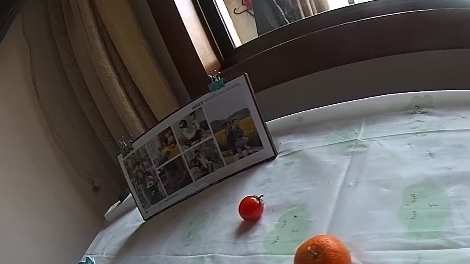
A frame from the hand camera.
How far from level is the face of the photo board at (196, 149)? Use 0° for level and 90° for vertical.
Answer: 72°
